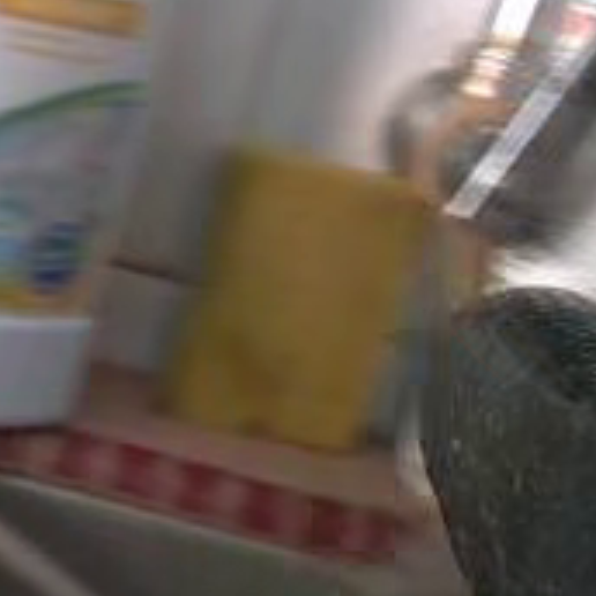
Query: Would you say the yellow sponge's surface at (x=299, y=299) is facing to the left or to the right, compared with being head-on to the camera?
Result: right
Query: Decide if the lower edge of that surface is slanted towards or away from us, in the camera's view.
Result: away
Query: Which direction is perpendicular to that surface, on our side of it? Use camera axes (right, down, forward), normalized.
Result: x=0.18, y=0.27, z=-0.94
